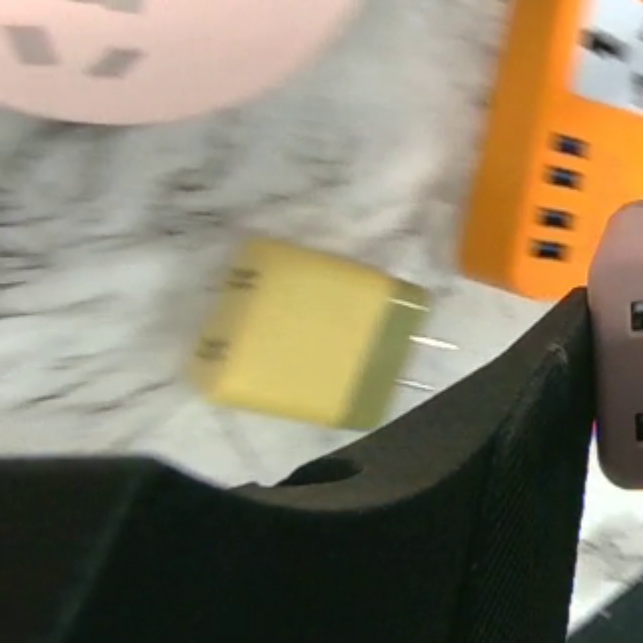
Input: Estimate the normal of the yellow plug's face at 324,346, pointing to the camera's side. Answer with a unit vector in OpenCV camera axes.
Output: x=0.32, y=0.23, z=-0.92
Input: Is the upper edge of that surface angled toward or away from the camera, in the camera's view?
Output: toward
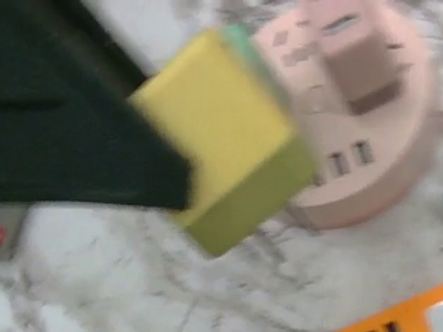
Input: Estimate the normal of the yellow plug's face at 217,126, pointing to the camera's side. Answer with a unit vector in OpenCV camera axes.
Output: x=-0.02, y=0.18, z=-0.98
